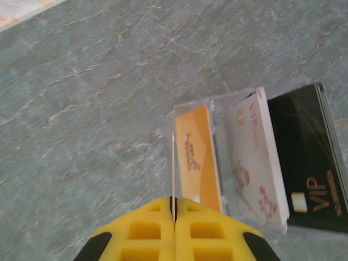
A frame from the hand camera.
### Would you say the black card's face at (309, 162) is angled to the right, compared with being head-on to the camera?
Nope.

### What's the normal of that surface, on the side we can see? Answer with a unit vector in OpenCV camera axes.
(-0.83, -0.03, -0.55)

